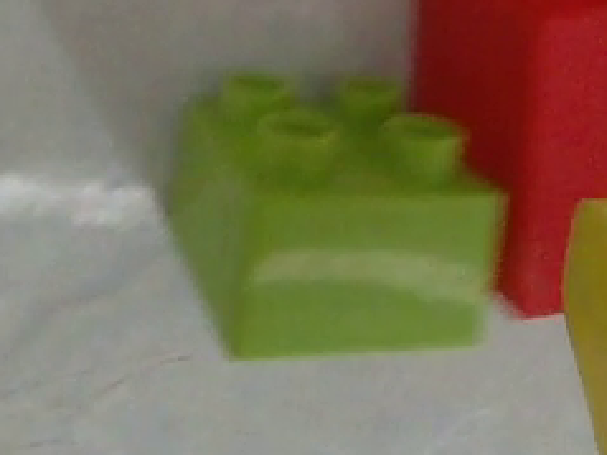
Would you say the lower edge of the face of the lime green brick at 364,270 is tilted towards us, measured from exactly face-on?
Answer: nope
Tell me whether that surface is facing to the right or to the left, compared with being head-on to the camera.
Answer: right
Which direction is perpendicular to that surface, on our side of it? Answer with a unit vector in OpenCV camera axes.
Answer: x=0.31, y=0.43, z=-0.85
